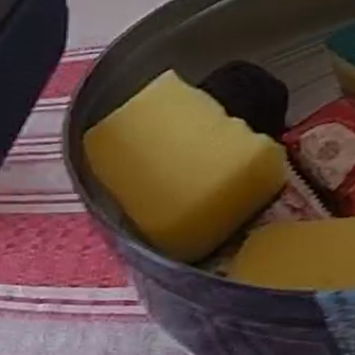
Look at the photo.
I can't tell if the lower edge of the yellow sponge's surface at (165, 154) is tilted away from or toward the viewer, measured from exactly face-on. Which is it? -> Toward.
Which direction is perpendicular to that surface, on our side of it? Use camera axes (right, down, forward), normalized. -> x=-0.35, y=-0.61, z=-0.71
